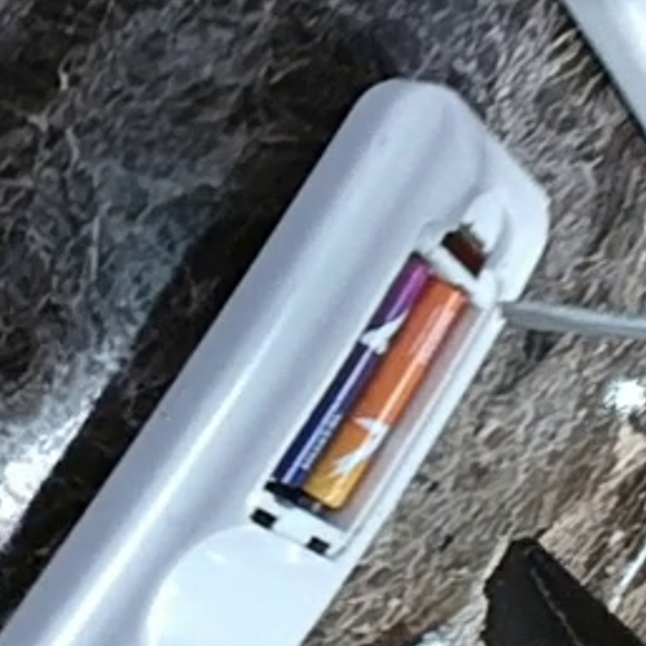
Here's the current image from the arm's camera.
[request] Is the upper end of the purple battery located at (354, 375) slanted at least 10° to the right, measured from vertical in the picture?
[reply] yes
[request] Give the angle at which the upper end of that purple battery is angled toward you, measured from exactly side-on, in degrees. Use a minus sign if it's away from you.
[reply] -5
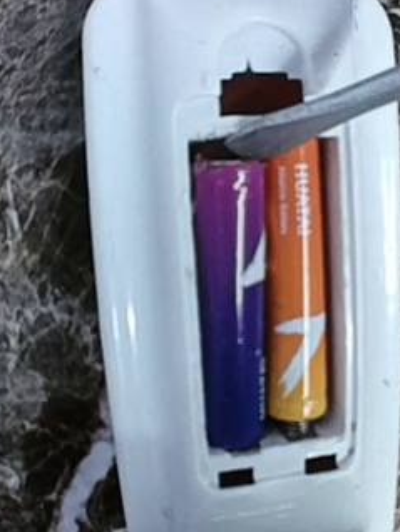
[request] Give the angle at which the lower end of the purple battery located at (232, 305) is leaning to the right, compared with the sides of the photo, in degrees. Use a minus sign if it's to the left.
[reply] 2
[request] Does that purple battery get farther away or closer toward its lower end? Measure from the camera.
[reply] farther away
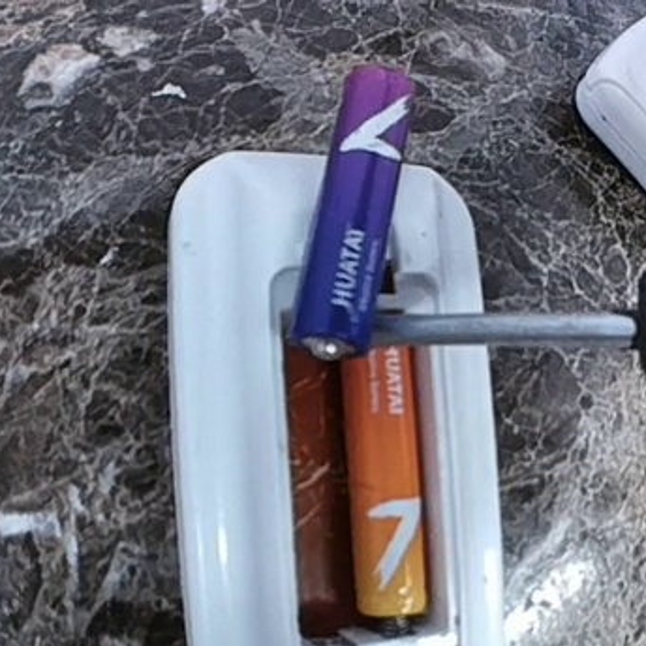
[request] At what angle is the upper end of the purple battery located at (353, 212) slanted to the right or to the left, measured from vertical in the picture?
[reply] right by 11°
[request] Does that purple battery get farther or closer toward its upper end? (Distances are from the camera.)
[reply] farther
